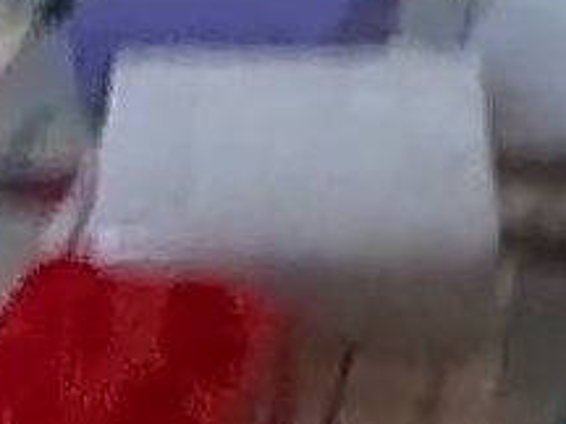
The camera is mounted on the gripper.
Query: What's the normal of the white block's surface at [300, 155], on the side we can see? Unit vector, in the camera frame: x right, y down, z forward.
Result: [-0.01, -0.71, -0.70]
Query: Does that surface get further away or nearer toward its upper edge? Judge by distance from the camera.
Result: Further away.
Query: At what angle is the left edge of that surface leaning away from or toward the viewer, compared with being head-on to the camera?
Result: 0 degrees.
